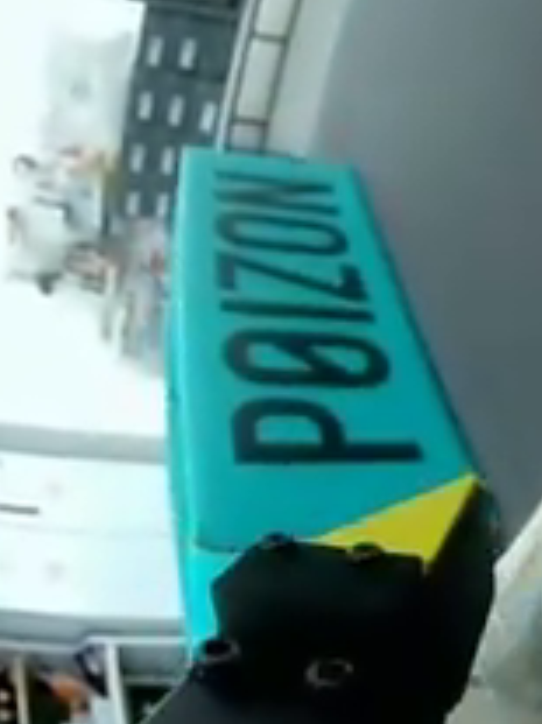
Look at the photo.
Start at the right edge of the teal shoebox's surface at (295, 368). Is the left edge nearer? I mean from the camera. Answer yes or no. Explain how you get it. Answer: Normal (right, down, forward): [0.12, -0.75, -0.66]
Result: yes
